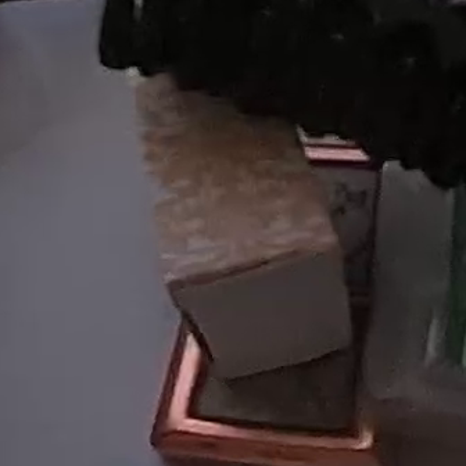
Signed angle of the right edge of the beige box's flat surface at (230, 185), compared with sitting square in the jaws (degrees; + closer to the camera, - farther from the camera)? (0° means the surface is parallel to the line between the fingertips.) 8
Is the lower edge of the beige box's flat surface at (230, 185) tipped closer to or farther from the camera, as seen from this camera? Closer to the camera
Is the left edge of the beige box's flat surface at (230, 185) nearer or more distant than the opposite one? More distant
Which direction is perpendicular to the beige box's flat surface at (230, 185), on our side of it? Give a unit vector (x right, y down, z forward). [-0.12, -0.50, -0.86]
